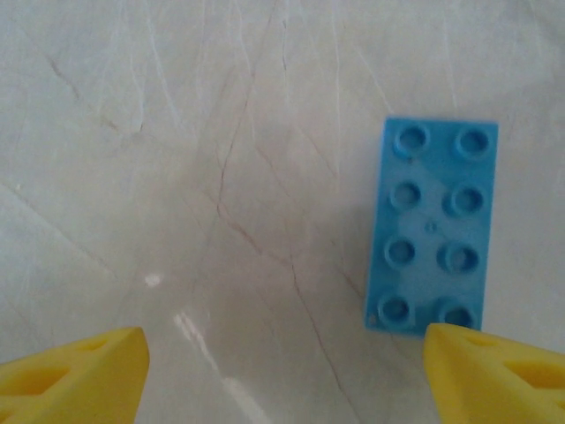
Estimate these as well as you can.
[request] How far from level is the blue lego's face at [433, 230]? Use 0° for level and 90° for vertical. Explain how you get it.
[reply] Normal (right, down, forward): x=-0.19, y=-0.10, z=-0.98
Up: x=-0.18, y=-0.07, z=-0.98
Result: 2°
